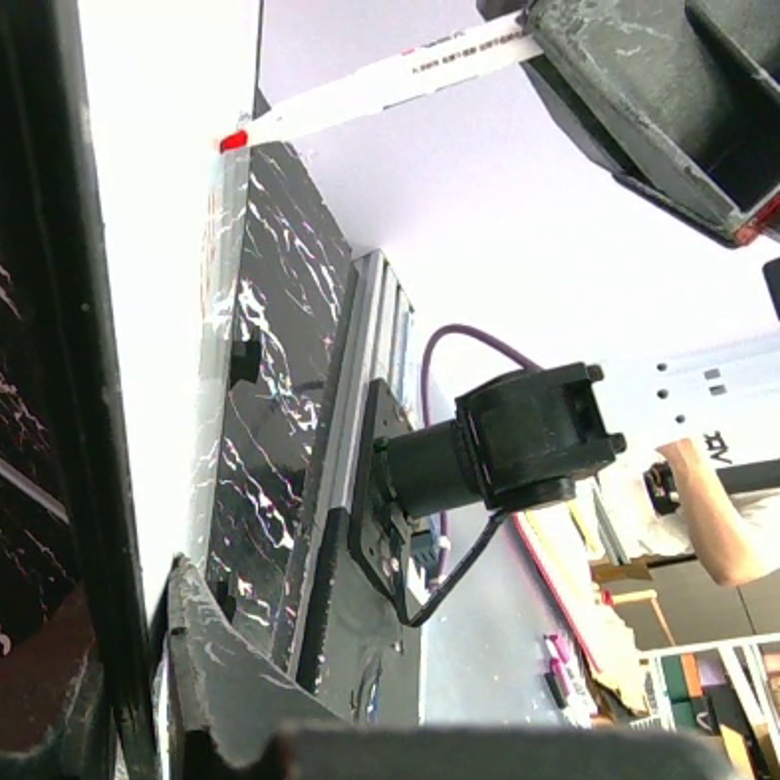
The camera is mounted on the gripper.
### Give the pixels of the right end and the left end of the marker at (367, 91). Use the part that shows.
(538, 31) and (219, 143)

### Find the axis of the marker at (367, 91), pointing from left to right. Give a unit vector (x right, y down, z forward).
(0.90, -0.31, 0.30)

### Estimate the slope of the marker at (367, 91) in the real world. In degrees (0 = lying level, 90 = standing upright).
55 degrees

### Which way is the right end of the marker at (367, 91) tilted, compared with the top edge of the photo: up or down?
Up

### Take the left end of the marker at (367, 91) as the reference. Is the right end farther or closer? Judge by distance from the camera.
Farther

